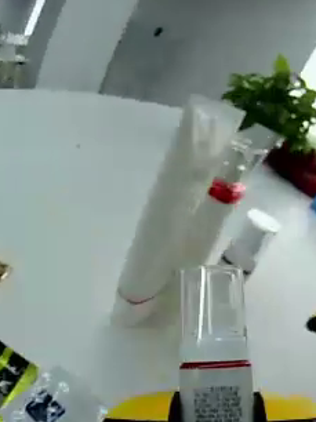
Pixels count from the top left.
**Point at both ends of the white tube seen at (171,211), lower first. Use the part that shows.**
(128,324) and (220,101)

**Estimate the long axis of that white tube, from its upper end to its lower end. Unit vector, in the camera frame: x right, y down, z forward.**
[-0.31, 0.83, 0.46]

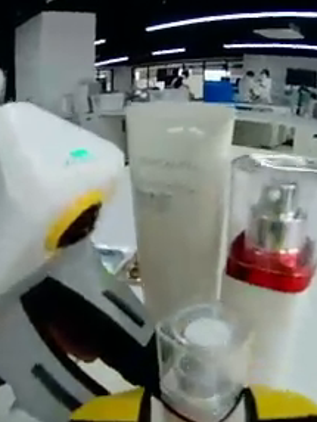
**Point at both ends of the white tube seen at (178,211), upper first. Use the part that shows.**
(177,102) and (180,319)

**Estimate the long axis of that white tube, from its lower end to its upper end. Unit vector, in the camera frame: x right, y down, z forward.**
[-0.04, -0.96, -0.29]

